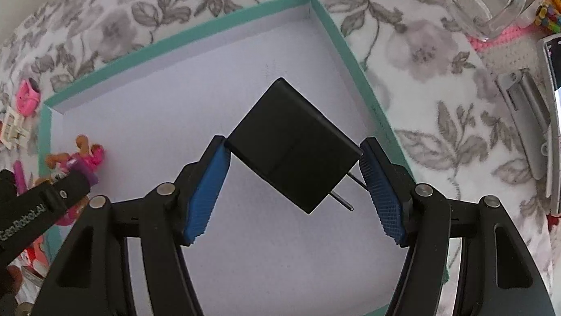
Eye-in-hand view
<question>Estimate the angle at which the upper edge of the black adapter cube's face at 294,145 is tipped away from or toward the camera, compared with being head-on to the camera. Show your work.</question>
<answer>Normal (right, down, forward): [-0.13, 0.17, -0.98]
Result: Toward by 7 degrees</answer>
